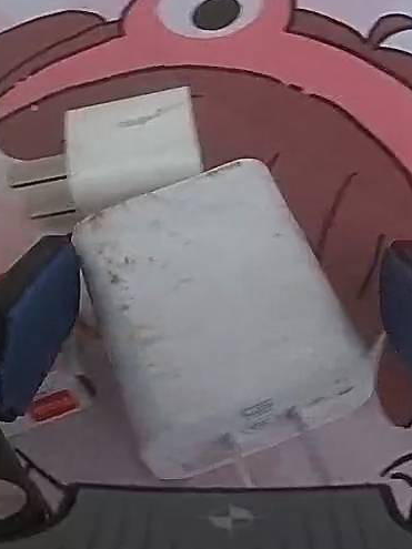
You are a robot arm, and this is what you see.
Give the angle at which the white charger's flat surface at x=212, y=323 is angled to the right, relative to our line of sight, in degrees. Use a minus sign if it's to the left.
-10

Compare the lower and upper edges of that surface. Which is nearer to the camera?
lower

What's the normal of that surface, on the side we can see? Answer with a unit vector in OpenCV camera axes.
x=-0.16, y=-0.46, z=-0.87

